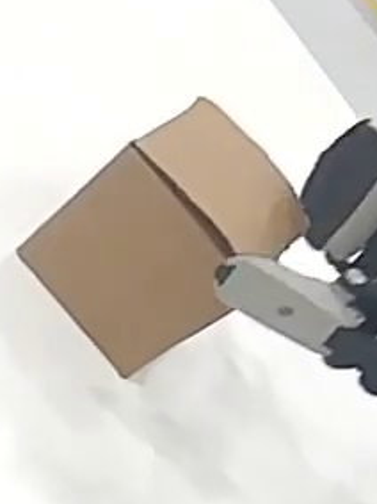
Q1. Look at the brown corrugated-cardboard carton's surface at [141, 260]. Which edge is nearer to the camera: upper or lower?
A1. The upper edge.

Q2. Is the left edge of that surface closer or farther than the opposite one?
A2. Farther.

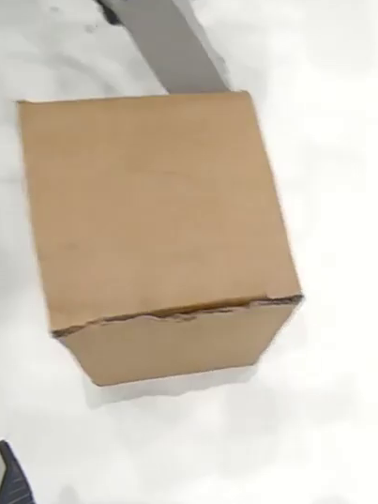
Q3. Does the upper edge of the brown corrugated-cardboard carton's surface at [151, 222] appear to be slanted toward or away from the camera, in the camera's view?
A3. Away from the camera.

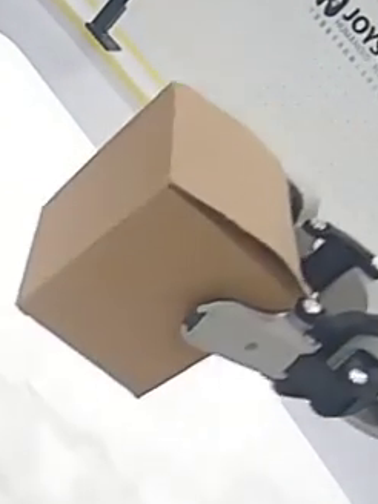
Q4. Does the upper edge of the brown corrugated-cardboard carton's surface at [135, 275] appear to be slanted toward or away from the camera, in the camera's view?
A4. Toward the camera.

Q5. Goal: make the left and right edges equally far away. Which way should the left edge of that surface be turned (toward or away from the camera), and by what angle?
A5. Turn it toward the camera by 3 deg.

